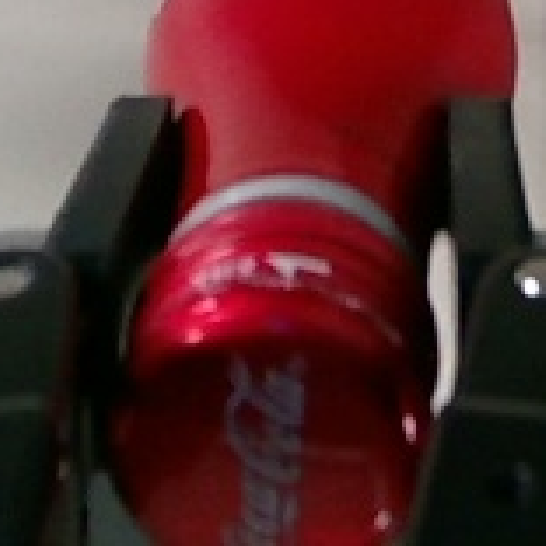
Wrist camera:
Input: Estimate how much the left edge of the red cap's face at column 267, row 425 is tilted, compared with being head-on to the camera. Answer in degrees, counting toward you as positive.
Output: -6
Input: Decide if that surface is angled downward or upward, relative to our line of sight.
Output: down
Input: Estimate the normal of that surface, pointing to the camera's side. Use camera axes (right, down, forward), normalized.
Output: x=-0.08, y=0.61, z=-0.79
